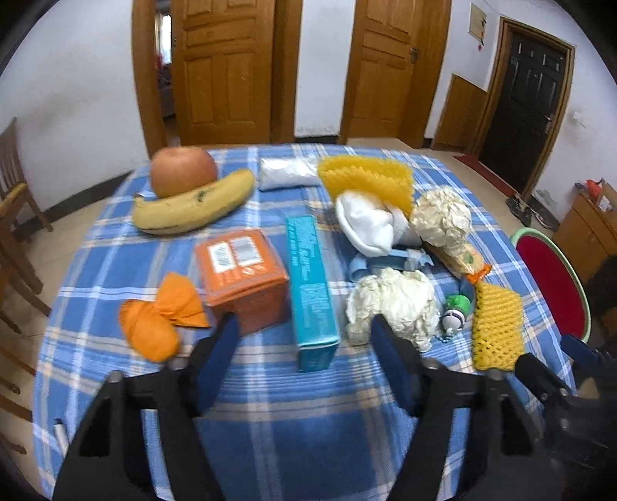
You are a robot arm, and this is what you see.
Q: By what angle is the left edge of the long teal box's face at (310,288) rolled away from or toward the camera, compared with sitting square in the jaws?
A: Away by 1 deg.
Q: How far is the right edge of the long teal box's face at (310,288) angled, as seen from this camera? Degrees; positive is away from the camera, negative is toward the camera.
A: 1
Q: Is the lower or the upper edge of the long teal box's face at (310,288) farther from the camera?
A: Upper.
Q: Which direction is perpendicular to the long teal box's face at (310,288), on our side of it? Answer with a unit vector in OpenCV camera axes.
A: (0.01, -0.67, -0.74)
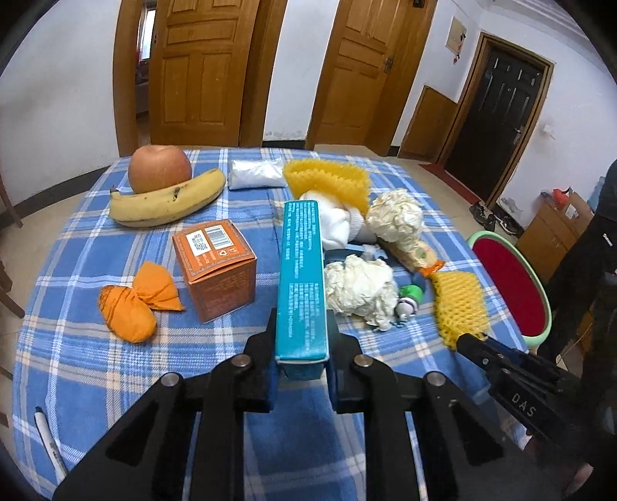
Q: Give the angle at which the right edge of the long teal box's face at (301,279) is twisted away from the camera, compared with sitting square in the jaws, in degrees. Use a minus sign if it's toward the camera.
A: -3
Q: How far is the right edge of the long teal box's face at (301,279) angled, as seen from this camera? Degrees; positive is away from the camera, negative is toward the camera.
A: -4
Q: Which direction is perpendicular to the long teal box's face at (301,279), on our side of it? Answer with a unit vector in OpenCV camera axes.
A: (-0.04, -0.63, -0.77)
